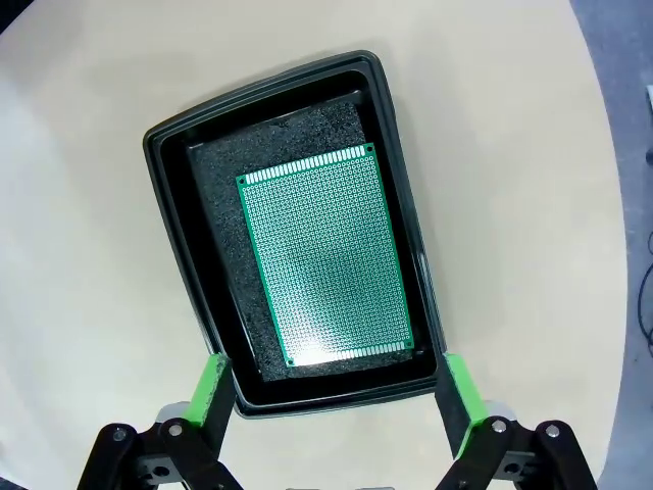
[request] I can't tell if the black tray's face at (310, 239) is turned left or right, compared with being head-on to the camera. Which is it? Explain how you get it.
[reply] Normal (right, down, forward): (-0.16, 0.21, -0.96)
Result: Left.
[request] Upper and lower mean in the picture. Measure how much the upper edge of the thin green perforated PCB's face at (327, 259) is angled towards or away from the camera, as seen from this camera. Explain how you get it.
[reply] Normal (right, down, forward): (-0.16, 0.21, -0.96)
Result: 14 deg towards.
